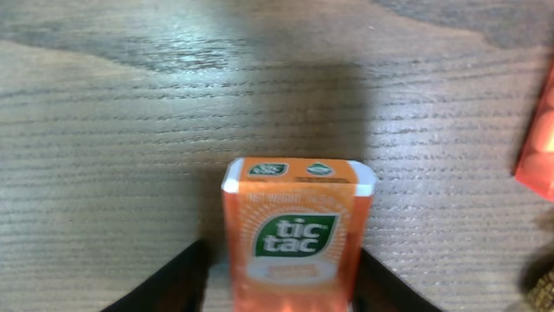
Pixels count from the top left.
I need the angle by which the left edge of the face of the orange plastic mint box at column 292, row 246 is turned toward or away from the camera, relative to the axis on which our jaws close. 3 degrees toward
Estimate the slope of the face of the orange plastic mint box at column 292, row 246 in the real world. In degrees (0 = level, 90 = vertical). 0 degrees
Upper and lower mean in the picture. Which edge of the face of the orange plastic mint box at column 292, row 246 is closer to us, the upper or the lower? upper
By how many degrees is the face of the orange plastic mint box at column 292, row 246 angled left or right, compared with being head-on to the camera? 4 degrees right
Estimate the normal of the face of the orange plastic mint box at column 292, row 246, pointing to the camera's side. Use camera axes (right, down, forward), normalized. (0.00, 0.38, -0.92)
